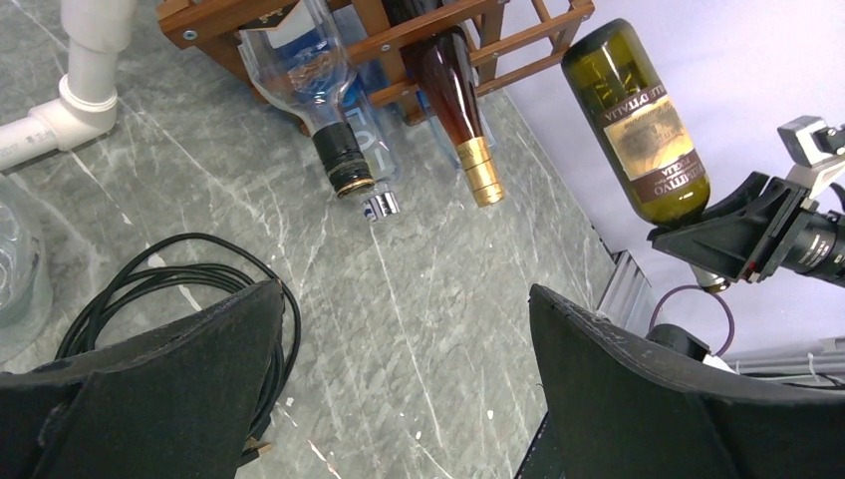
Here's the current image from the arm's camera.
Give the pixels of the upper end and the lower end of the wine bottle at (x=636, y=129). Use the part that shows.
(x=588, y=34) and (x=684, y=223)
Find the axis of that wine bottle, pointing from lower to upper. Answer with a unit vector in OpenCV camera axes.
(-0.48, -0.87, -0.05)
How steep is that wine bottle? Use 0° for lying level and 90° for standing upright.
1 degree
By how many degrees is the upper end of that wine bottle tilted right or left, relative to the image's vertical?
left by 27 degrees
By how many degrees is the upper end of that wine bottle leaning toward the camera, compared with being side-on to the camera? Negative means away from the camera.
4
